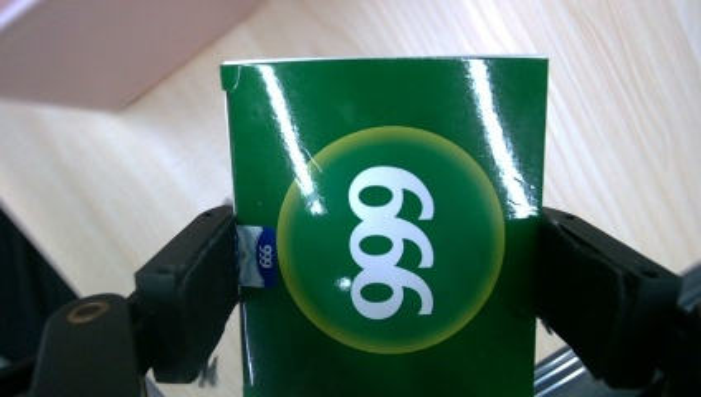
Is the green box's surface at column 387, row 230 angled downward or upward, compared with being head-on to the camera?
Down.
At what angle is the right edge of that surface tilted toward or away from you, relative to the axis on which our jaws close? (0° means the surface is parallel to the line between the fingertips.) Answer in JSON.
{"direction": "toward", "degrees": 3}
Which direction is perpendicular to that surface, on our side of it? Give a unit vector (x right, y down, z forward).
x=-0.04, y=0.13, z=-0.99
